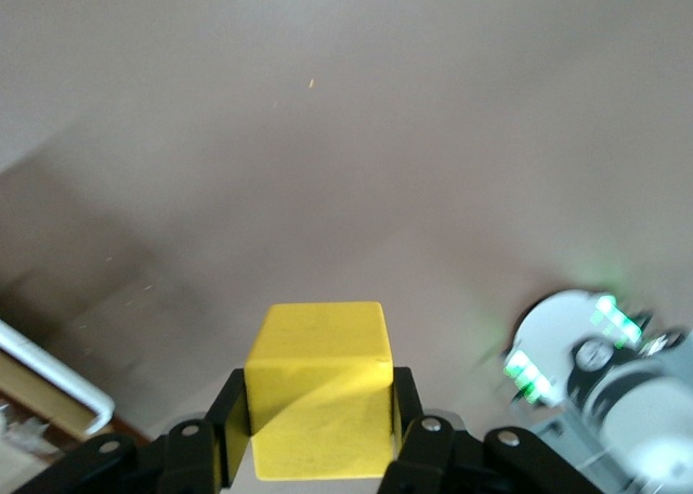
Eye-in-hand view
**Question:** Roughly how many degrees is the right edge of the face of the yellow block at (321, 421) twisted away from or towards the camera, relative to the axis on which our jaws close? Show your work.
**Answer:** Normal (right, down, forward): [0.01, 0.24, -0.97]
Line between the fingertips: [1.00, -0.01, 0.00]
Result: 0°

